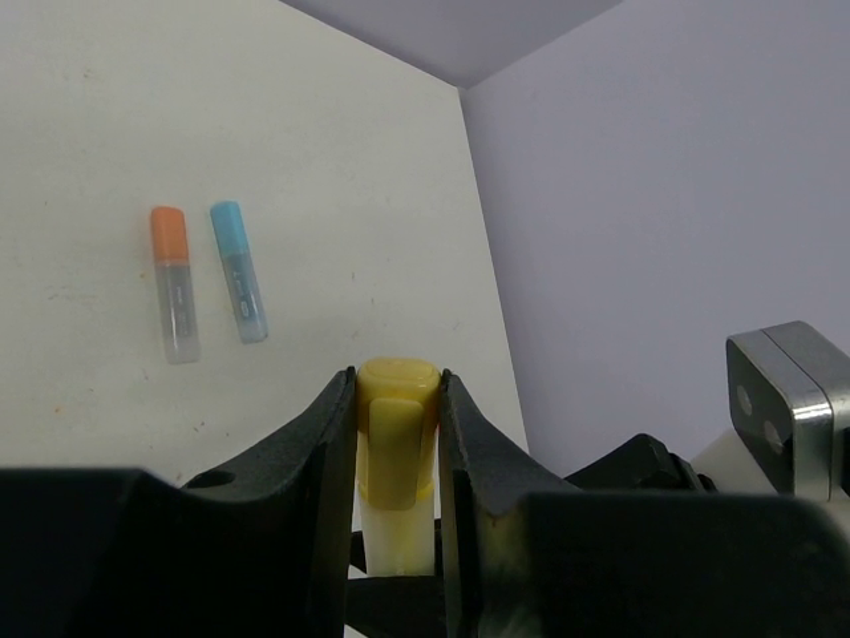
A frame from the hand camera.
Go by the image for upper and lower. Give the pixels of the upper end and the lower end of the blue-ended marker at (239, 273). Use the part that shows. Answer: (221, 201) and (256, 341)
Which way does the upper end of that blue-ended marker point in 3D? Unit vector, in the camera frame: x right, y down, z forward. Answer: [-0.24, -0.97, -0.03]
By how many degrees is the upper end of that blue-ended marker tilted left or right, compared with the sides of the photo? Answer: 14° left
